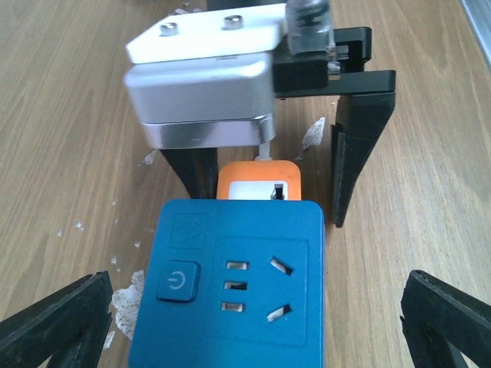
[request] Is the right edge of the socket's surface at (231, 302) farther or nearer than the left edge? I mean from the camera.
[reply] nearer
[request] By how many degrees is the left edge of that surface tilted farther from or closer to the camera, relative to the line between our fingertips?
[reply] 10° farther
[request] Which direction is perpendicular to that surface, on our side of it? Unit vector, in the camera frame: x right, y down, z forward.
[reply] [-0.21, -0.42, -0.88]
